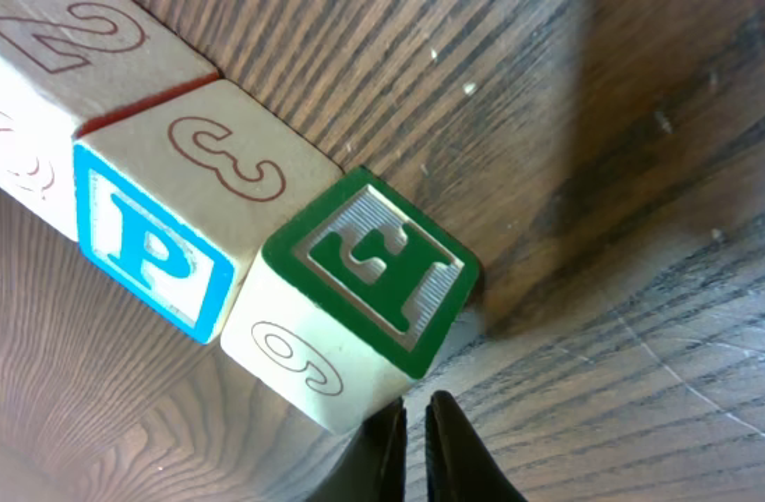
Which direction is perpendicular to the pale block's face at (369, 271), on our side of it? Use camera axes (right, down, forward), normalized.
(0.30, -0.39, -0.87)
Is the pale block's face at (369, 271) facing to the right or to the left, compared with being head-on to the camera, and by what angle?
right by 17°
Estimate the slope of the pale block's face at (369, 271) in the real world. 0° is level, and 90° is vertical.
75°
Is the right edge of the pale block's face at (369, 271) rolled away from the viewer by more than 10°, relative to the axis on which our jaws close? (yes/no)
yes
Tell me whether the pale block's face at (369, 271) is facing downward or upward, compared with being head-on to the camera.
up
